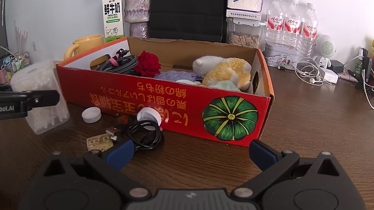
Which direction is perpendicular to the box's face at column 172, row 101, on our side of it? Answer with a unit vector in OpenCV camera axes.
x=-0.30, y=0.53, z=-0.79
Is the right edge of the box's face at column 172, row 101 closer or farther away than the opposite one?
Closer.
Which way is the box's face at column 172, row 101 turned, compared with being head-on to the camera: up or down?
Down.
